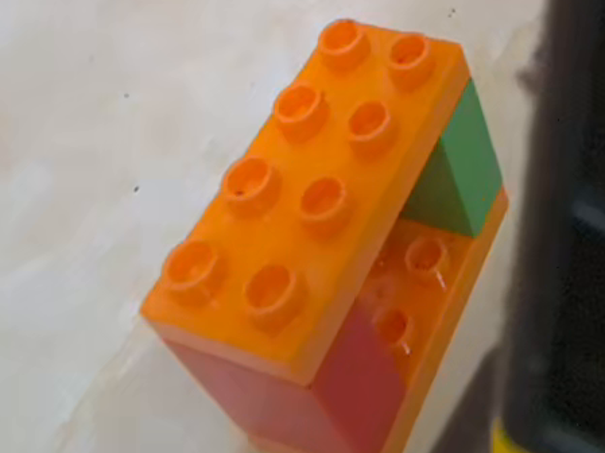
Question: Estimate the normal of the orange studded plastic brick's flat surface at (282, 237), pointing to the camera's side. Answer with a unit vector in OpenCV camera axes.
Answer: [-0.33, -0.50, -0.80]

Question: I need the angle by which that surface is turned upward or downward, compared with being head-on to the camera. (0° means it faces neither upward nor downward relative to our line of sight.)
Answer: 31 degrees up.

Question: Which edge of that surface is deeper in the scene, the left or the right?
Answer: Left.

